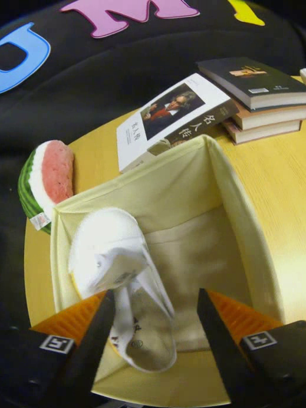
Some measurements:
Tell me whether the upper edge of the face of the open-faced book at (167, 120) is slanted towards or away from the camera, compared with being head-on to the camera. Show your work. Normal (right, down, forward): (-0.67, -0.27, -0.69)
Result: Away
